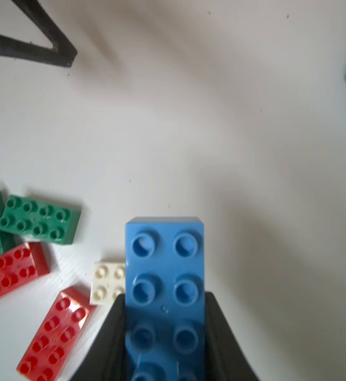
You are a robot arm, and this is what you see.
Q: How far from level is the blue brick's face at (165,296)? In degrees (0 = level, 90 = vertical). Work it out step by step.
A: Normal (right, down, forward): [0.04, -0.11, -0.99]
Up: [0.07, -0.22, -0.97]
Result: 7°
